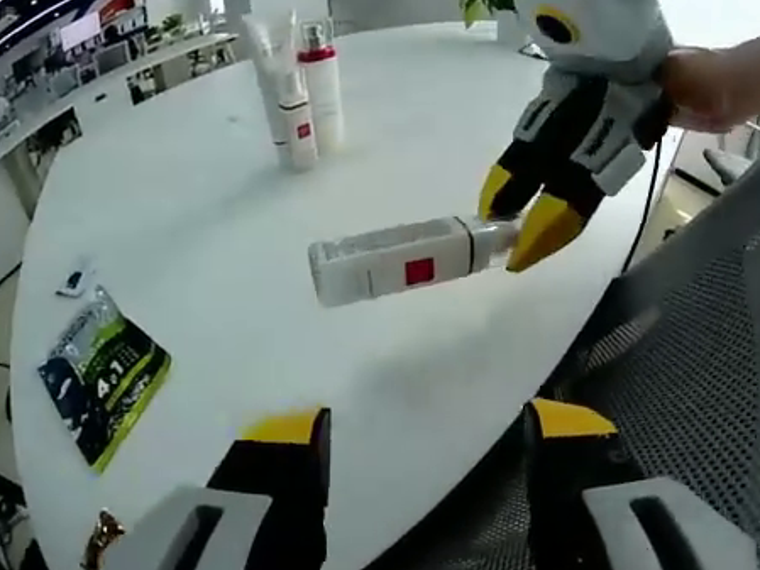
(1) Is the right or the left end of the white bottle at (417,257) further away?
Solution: right
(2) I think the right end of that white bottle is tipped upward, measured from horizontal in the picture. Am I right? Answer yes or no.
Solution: yes
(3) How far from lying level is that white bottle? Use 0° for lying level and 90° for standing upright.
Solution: 3 degrees
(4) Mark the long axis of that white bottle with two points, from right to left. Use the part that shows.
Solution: (521,235) and (313,278)
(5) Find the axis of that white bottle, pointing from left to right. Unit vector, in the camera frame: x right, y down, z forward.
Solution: (0.97, -0.21, 0.14)
